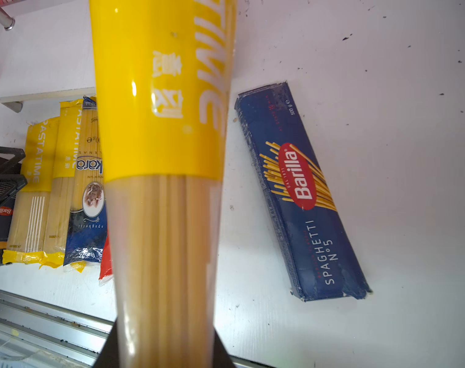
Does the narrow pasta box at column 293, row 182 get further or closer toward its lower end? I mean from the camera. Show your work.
Ends: lower column 334, row 300; upper column 259, row 83
Axis, upper to lower (right, down, forward): [0.25, 0.95, -0.20]
Result: Closer.
